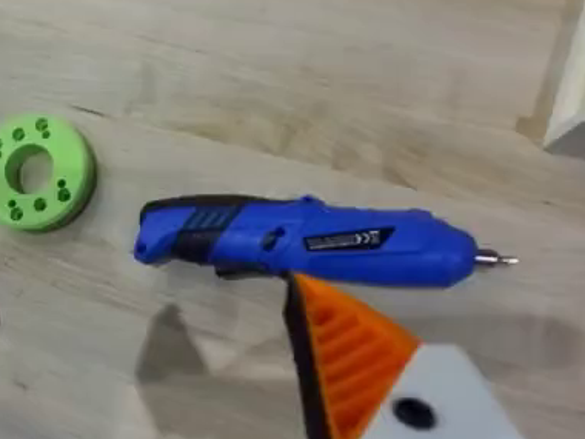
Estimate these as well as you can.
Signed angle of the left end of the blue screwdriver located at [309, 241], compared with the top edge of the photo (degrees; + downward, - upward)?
-5
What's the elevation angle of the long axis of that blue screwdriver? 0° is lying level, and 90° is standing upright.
2 degrees
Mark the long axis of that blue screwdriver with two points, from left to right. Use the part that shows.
[136, 226] and [518, 260]
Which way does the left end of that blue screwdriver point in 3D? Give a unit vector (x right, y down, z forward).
x=-1.00, y=-0.09, z=0.01
